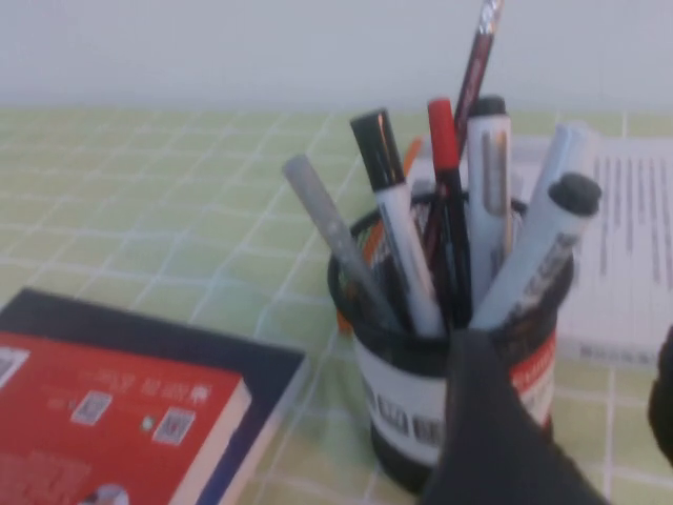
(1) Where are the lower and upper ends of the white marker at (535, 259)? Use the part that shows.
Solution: (485, 335) and (588, 178)
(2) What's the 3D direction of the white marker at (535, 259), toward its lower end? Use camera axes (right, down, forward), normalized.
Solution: (-0.27, 0.73, 0.62)
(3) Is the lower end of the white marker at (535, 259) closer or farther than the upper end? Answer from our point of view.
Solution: Farther
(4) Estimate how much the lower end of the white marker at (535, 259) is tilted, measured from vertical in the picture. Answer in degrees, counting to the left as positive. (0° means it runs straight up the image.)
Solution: 33
